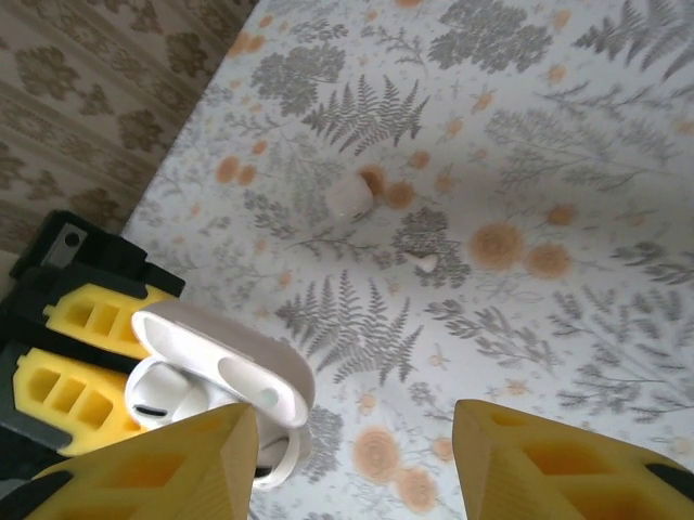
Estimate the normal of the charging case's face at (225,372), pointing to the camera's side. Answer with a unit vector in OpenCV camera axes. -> x=-0.42, y=0.48, z=-0.77
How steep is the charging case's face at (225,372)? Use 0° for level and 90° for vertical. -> 46 degrees
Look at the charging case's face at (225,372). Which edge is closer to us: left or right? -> the right edge
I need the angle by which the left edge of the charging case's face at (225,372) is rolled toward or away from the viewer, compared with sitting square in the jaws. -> away from the viewer by 25 degrees
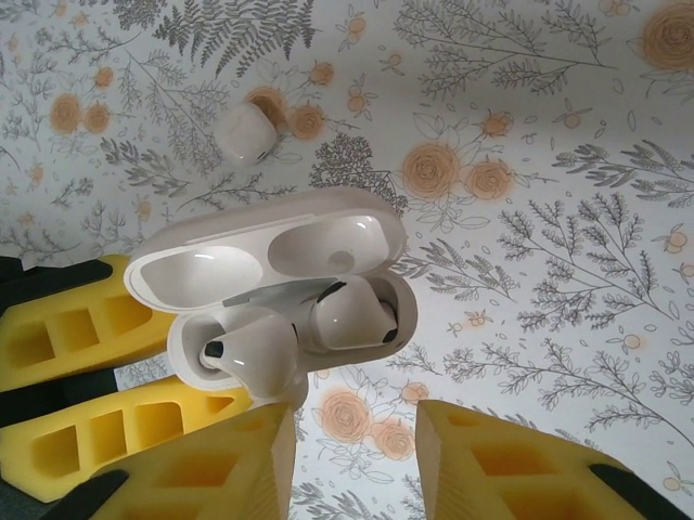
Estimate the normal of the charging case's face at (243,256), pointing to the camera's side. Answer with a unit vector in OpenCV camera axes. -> x=0.11, y=0.72, z=-0.69
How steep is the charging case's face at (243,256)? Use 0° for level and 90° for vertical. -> 52 degrees
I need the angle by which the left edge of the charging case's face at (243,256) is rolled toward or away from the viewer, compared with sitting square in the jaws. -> toward the viewer by 6 degrees
